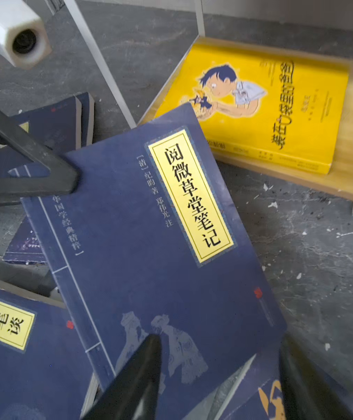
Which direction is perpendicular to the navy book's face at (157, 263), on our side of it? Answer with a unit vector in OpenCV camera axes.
(0.08, -0.17, -0.98)
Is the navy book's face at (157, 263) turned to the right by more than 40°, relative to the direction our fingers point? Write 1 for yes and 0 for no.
0
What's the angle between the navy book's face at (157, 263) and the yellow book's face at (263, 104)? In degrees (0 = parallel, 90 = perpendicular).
26°.
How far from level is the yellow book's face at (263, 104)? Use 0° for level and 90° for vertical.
2°.
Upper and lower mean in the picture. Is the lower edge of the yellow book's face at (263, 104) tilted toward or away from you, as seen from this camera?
Toward.
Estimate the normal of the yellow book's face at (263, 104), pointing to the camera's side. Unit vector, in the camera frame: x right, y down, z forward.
(-0.29, -0.42, -0.86)
